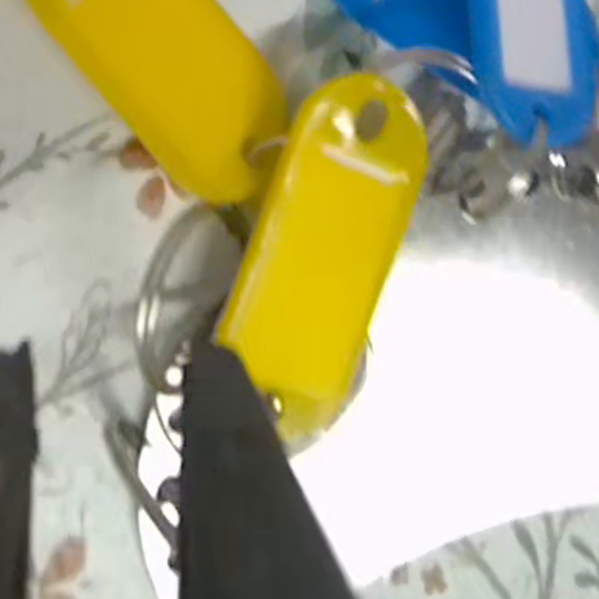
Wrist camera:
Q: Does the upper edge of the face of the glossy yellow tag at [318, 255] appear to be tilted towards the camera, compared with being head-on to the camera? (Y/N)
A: Y
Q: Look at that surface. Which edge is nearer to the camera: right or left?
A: left
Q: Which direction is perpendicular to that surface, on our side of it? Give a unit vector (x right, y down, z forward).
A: (0.39, 0.33, -0.86)
